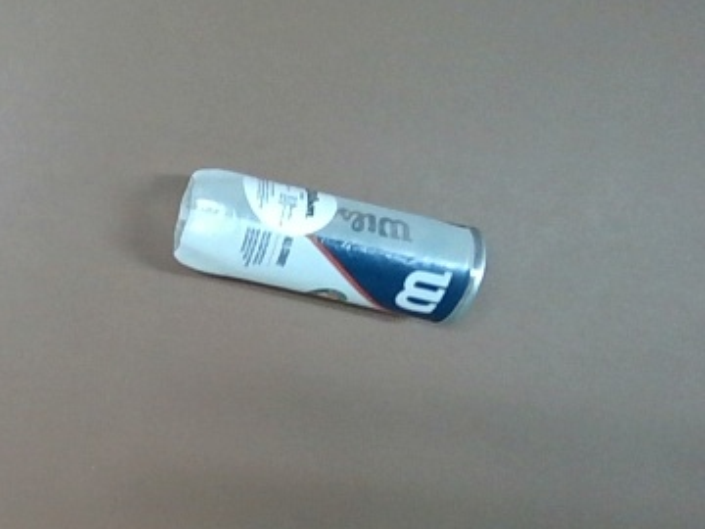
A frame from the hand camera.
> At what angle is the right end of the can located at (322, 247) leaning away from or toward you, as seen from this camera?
17° away
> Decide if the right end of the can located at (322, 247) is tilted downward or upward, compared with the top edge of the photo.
Down
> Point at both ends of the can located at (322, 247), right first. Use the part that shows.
(477, 289) and (180, 208)
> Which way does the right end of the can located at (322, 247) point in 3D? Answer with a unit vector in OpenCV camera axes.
(0.91, 0.27, 0.32)
